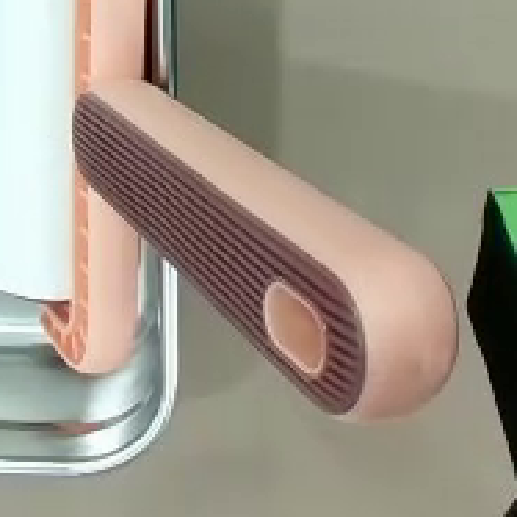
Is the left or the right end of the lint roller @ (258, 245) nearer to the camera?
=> Right
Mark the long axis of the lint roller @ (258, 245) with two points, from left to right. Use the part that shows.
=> (85, 93) and (436, 393)
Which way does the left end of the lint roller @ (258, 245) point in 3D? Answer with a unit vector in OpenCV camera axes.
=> [-0.50, -0.44, 0.75]
